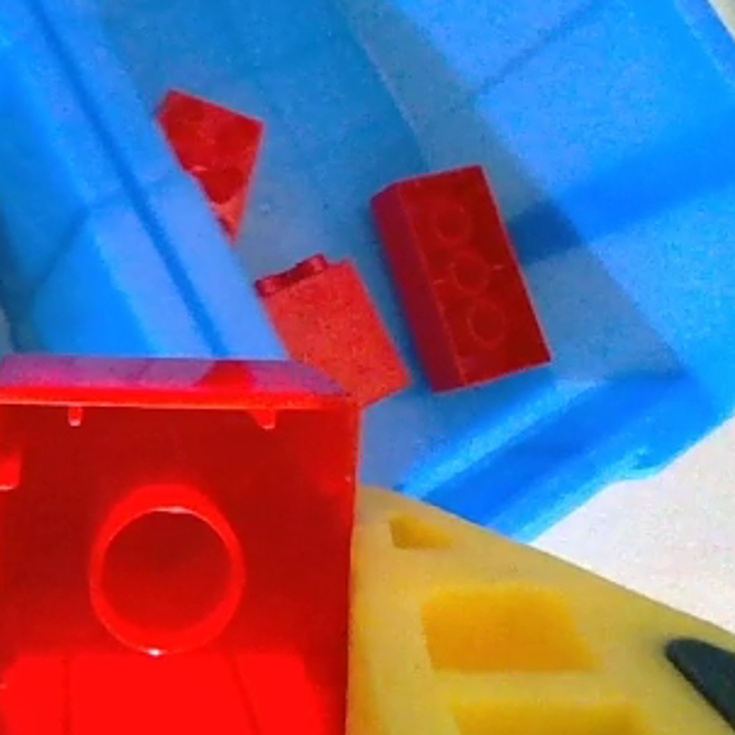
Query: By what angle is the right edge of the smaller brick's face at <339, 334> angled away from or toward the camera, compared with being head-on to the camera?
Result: Away by 25°
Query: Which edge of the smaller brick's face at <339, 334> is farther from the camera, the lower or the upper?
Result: Upper
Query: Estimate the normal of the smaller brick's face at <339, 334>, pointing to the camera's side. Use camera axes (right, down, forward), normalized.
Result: [0.44, -0.15, -0.88]
